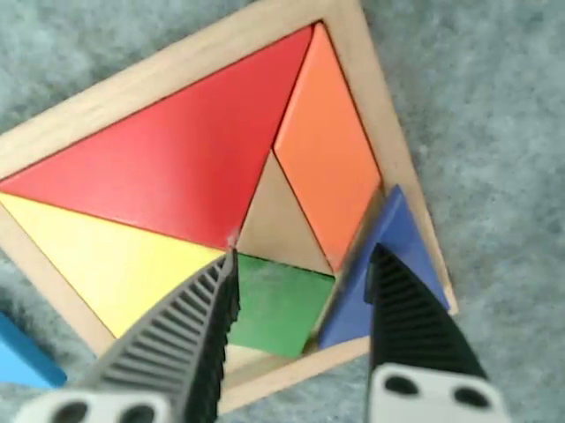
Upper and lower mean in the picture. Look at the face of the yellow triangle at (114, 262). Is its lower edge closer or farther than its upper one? Farther.
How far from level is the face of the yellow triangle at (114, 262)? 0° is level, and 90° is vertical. 2 degrees.
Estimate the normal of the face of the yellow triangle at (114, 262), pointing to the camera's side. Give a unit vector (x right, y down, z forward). (0.06, 0.41, -0.91)
